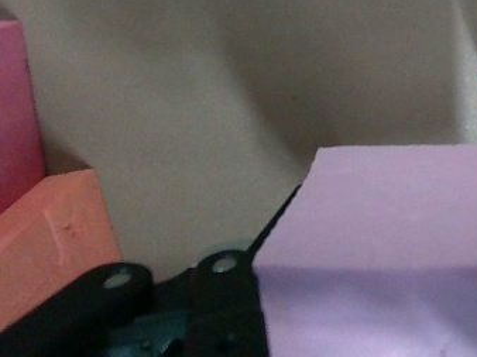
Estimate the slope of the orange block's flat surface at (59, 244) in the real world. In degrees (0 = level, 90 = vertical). 84 deg
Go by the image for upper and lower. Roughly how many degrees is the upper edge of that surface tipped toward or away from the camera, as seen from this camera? 2 deg away
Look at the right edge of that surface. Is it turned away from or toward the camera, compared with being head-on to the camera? away
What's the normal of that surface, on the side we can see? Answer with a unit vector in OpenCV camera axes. [0.92, -0.07, -0.39]
